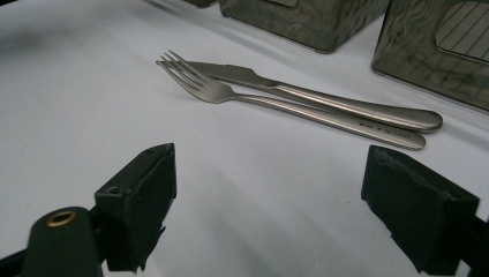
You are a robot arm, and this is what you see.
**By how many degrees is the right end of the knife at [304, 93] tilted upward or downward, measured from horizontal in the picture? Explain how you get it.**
Ends: right [439, 129]; left [189, 63]
Result: 15 degrees down

